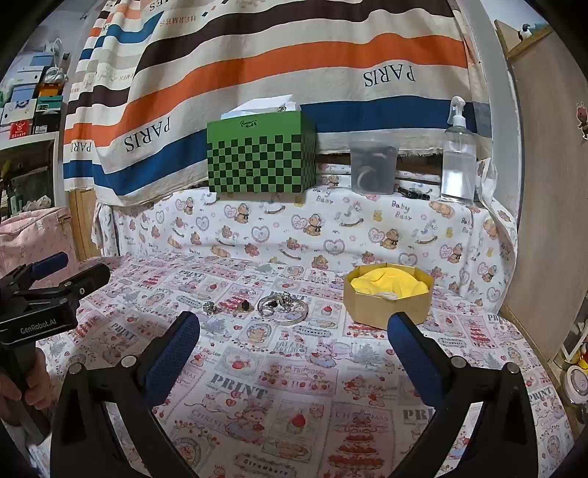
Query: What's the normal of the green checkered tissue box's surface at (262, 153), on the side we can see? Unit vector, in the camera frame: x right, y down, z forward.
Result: x=-0.26, y=0.34, z=-0.90
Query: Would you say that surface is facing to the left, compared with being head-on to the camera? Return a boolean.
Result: true
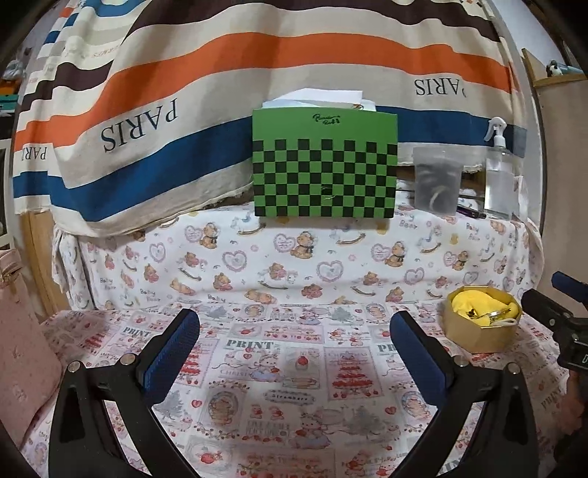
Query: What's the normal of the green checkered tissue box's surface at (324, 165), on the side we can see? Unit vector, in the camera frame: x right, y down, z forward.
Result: x=-0.05, y=0.33, z=-0.94
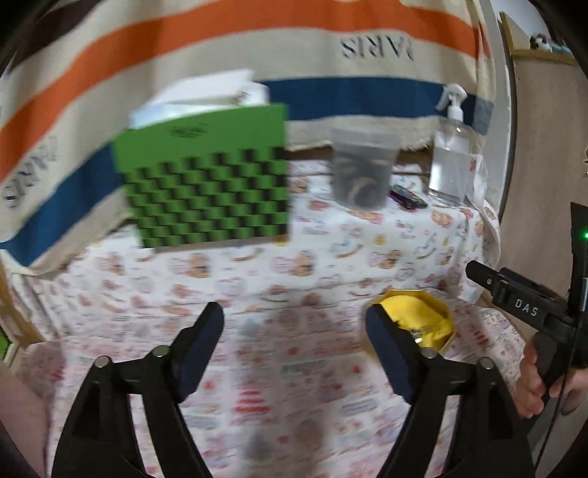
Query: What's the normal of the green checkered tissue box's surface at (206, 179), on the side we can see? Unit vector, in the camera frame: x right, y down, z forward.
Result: x=0.15, y=0.53, z=-0.84
